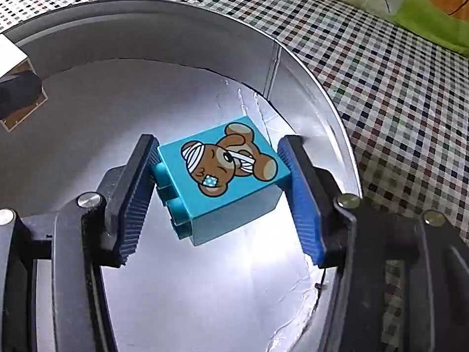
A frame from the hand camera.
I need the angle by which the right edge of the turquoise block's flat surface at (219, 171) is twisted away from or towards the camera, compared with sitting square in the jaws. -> away from the camera by 2 degrees
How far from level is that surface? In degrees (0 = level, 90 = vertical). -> 3 degrees
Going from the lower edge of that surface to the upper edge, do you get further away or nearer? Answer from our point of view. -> further away
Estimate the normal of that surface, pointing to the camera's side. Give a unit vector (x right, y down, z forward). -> [0.09, -0.49, -0.86]
